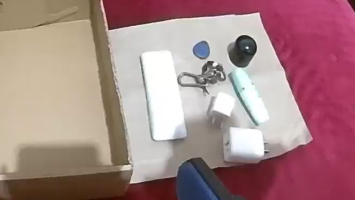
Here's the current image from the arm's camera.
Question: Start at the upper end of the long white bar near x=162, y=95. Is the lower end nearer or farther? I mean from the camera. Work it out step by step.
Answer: Ends: lower x=169, y=141; upper x=154, y=50
Axis, upper to lower (right, down, forward): [0.17, 0.88, -0.44]
Result: Nearer

